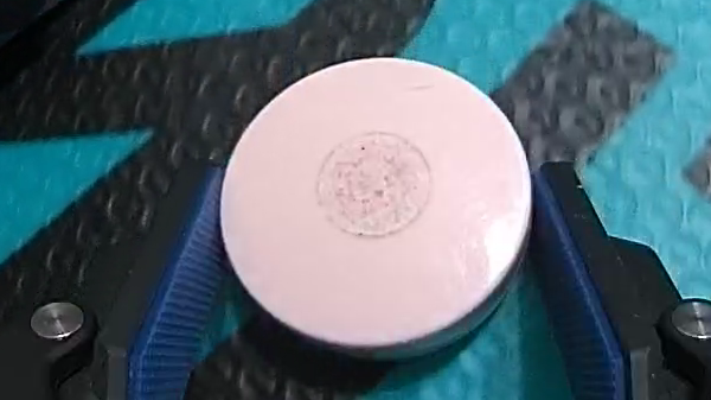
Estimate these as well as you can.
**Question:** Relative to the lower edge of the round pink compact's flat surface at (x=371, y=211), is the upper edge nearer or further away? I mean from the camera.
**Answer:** further away

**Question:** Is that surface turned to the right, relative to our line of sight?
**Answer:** no

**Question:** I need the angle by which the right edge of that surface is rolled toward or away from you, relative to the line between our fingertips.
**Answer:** 8° toward

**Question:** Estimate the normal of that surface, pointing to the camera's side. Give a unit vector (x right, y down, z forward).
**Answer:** [-0.16, -0.31, -0.94]

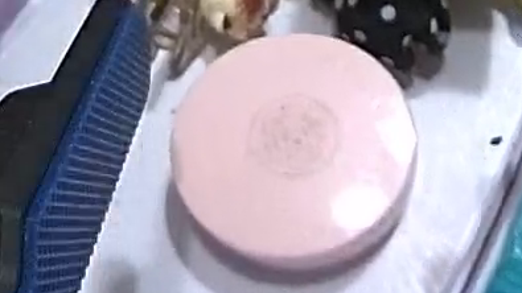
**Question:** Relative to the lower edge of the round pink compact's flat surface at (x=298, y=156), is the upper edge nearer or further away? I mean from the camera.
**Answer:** further away

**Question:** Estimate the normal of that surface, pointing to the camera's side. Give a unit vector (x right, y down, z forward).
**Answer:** [-0.17, -0.28, -0.95]

